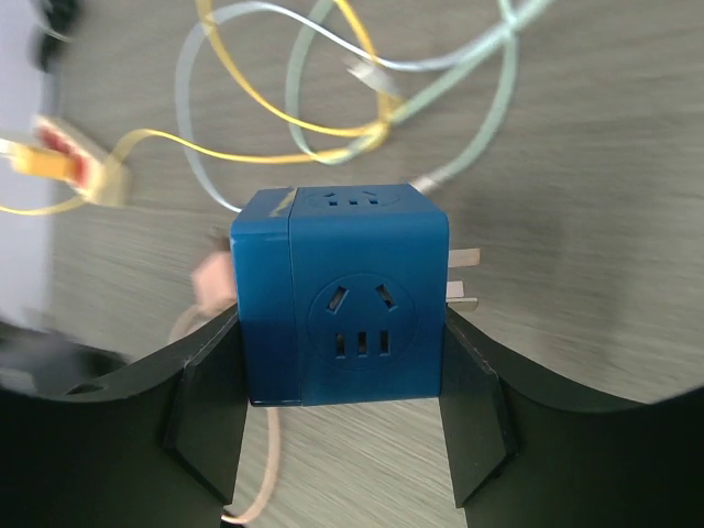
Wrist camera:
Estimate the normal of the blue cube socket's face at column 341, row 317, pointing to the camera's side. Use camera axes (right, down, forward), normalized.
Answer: x=0.04, y=0.29, z=-0.96
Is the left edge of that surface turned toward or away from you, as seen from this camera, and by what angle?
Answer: 1 degree toward
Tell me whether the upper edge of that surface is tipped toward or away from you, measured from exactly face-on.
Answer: Toward
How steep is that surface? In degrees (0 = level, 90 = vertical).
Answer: 46 degrees
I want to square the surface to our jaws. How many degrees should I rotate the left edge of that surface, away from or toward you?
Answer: Turn it 2 degrees away from me
